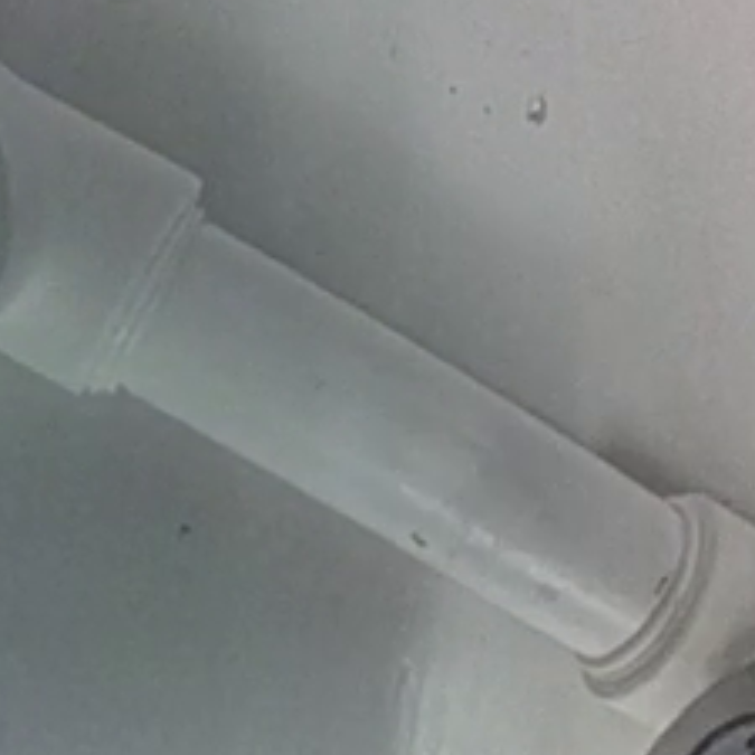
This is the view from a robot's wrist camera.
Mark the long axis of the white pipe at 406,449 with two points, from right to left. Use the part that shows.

655,606 and 155,297

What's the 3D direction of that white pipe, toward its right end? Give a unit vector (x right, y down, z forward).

x=0.84, y=0.51, z=0.19

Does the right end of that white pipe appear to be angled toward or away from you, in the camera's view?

away

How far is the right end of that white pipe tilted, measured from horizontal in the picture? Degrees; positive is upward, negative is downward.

-32

